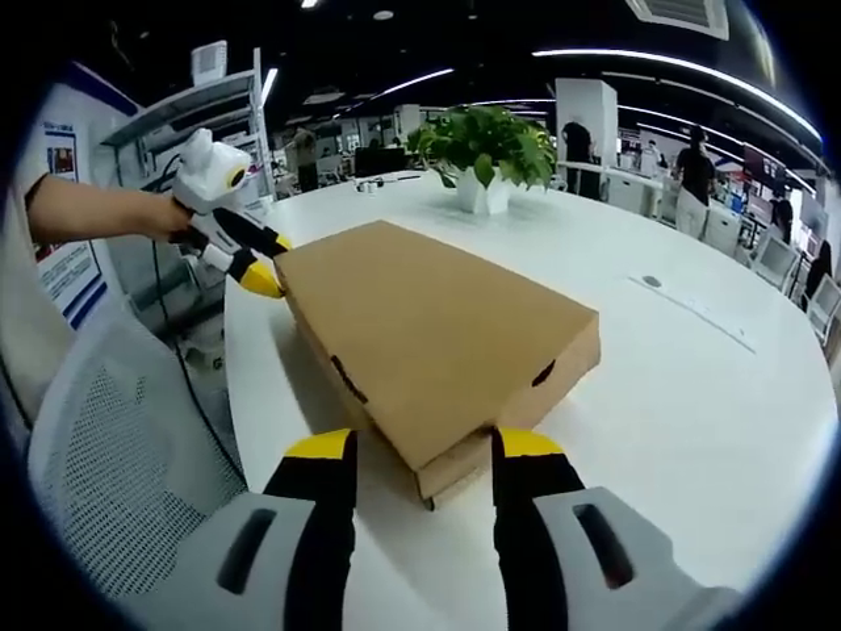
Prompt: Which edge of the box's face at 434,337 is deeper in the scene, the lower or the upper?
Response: upper

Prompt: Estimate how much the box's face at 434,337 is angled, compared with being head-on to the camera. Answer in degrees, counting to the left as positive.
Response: 5

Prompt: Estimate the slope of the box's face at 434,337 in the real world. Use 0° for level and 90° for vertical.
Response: 2 degrees

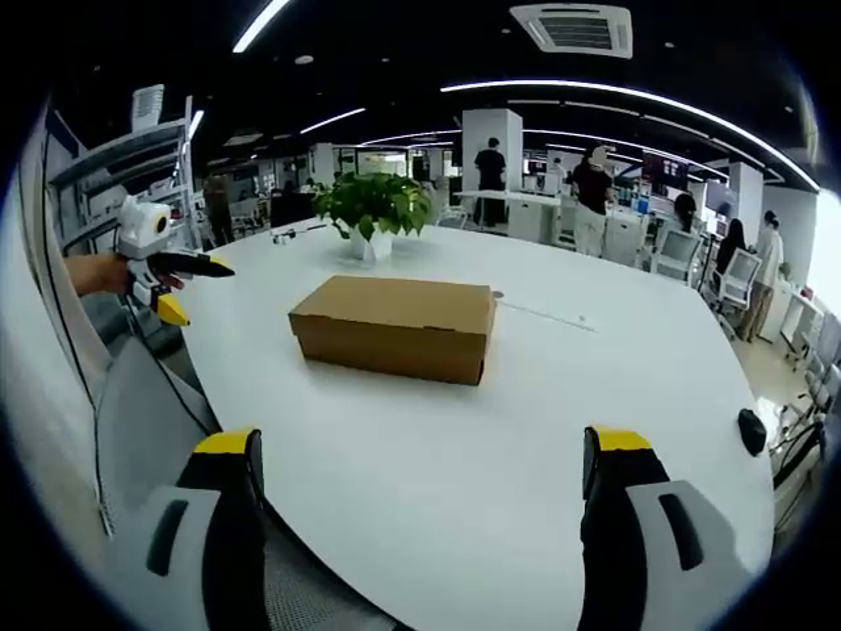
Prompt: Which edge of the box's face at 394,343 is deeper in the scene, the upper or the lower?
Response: lower

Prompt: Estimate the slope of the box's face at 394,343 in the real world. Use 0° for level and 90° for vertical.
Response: 88 degrees

